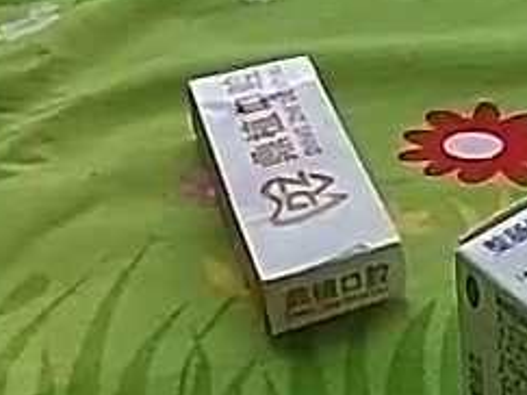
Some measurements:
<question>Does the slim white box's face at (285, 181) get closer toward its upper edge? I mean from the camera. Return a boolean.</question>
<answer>false</answer>
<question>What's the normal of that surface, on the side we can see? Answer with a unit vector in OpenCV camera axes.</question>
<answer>x=-0.17, y=-0.77, z=-0.62</answer>
